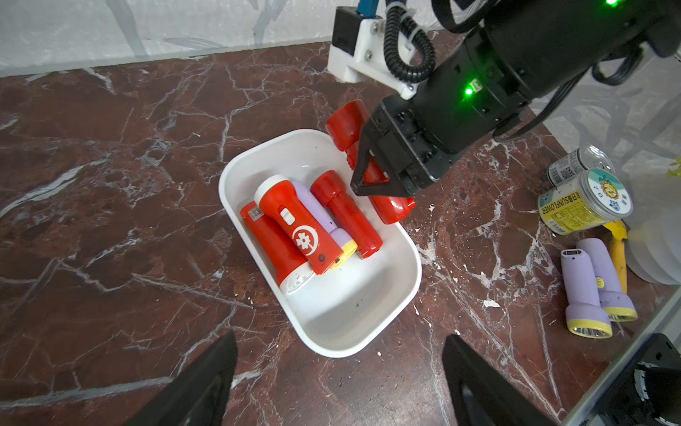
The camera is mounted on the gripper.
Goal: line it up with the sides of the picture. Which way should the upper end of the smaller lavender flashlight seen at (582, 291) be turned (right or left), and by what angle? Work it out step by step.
Ends: upper (572, 248); lower (593, 338)
Result: Turn it 13° right.
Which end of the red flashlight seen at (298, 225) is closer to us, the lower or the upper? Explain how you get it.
Ends: upper (263, 182); lower (333, 266)
Axis, lower to upper (right, down, forward): [-0.68, -0.72, 0.14]
Result: Lower.
